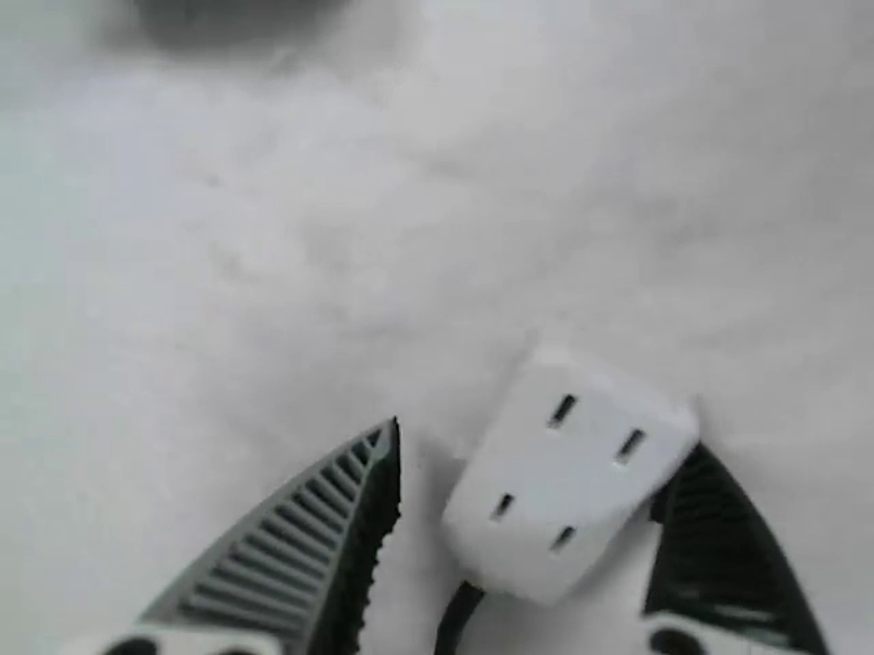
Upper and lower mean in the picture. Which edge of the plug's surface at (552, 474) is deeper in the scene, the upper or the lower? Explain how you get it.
Normal (right, down, forward): x=-0.29, y=0.36, z=-0.88
Result: the lower edge
